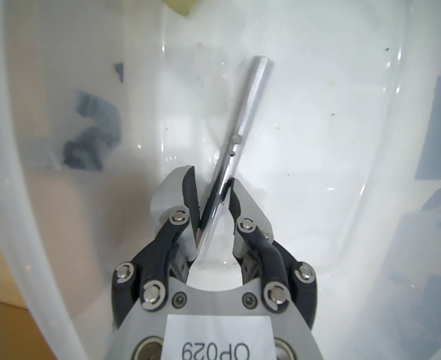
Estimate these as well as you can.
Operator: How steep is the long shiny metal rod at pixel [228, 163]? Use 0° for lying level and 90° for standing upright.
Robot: 4°.
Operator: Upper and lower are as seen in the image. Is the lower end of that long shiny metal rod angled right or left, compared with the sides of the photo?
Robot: Left.
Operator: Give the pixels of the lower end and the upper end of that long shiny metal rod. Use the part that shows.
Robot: [196, 254] and [265, 57]
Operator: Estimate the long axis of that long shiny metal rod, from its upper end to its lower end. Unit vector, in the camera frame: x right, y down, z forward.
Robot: [-0.32, 0.93, 0.17]
